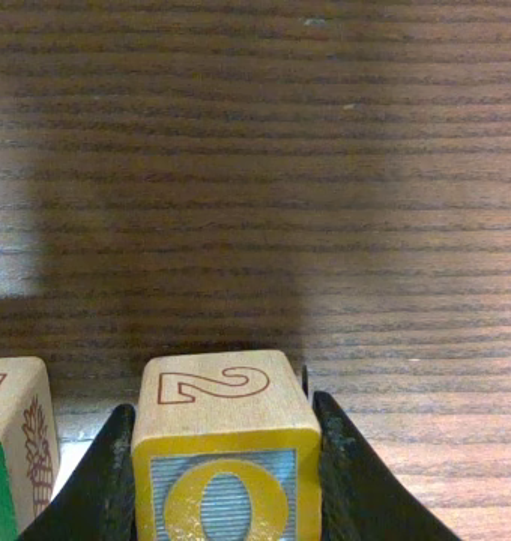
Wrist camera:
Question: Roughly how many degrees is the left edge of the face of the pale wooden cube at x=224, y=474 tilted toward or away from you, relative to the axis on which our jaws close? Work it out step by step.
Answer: Normal (right, down, forward): x=0.15, y=0.18, z=-0.97
Line between the fingertips: x=1.00, y=0.01, z=0.08
Result: toward by 4°

